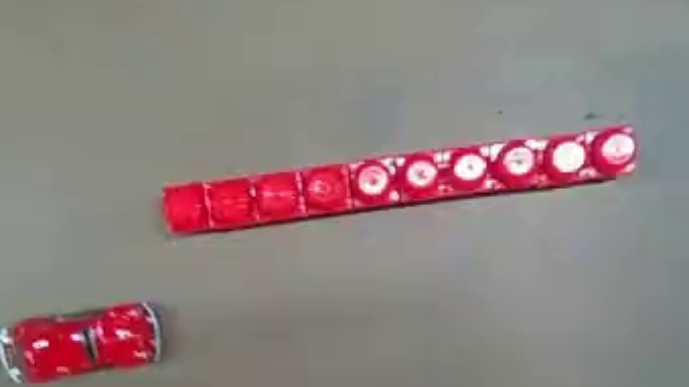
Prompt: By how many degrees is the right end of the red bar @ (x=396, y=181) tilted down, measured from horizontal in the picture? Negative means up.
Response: -8

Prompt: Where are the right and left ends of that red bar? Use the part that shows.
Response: (x=635, y=150) and (x=163, y=213)

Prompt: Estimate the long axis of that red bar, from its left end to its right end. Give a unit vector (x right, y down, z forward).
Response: [0.99, -0.14, -0.05]

